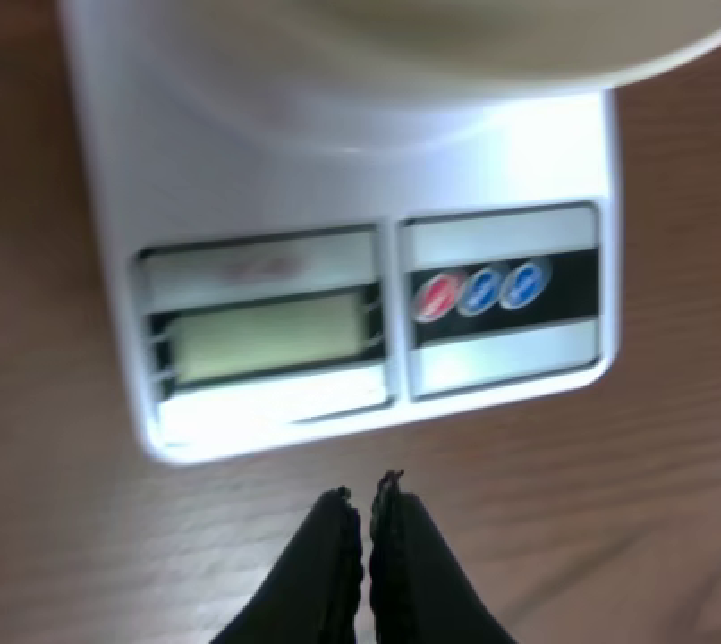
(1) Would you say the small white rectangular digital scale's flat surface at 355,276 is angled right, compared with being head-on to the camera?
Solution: yep
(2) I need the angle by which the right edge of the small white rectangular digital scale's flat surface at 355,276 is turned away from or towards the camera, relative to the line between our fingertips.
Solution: 15 deg away
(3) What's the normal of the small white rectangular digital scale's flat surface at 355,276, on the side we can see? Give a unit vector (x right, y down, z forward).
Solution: [0.24, 0.16, -0.96]
